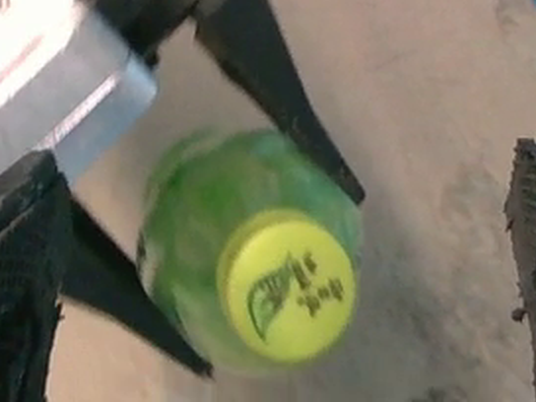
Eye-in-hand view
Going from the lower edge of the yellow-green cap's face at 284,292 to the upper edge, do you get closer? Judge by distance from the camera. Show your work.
Normal (right, down, forward): [0.18, 0.11, -0.98]
Result: yes
